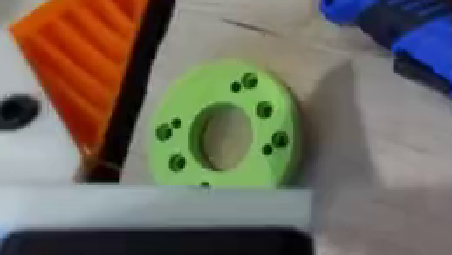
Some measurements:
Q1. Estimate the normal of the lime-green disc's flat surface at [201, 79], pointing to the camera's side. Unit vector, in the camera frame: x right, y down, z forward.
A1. [-0.31, -0.11, -0.94]

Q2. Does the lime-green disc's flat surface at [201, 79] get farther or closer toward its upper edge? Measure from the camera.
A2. farther

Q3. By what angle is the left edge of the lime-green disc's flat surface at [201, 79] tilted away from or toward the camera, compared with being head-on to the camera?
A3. 20 degrees away

